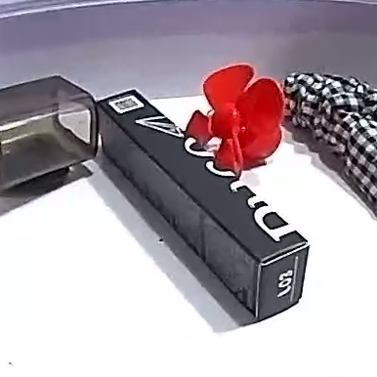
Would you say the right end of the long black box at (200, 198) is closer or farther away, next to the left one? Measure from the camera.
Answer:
closer
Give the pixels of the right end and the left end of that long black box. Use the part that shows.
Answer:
(299, 298) and (101, 100)
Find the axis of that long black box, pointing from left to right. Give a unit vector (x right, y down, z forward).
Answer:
x=0.53, y=0.53, z=-0.67
